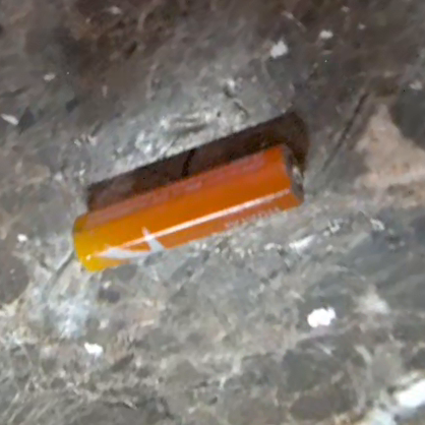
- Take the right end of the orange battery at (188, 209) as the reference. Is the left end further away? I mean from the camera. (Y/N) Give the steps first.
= Ends: left (74, 249); right (299, 170)
Axis, right to left (right, down, forward): [-0.91, 0.29, 0.29]
Result: Y
